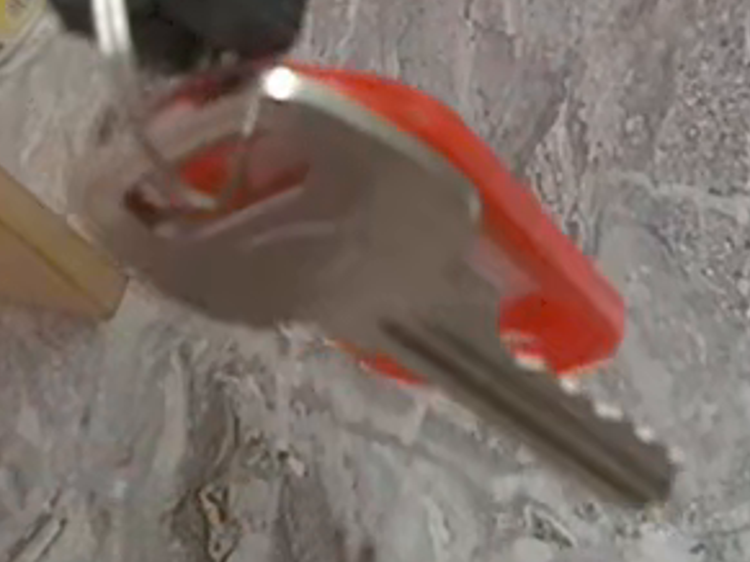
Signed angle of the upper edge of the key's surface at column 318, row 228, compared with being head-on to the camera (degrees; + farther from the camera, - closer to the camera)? -38
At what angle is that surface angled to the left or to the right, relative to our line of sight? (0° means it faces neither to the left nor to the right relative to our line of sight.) Right by 10 deg.
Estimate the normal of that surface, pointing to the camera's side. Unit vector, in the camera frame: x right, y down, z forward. x=0.16, y=0.63, z=-0.76
